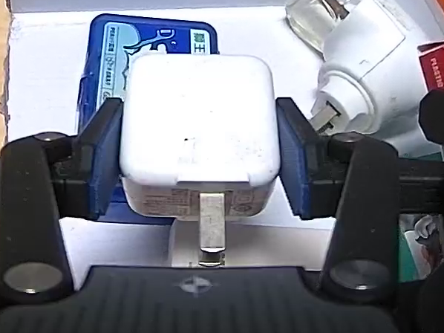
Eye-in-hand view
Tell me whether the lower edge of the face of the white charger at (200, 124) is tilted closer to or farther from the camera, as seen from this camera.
closer

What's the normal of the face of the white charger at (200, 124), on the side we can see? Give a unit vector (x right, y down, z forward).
[0.01, -0.51, -0.86]

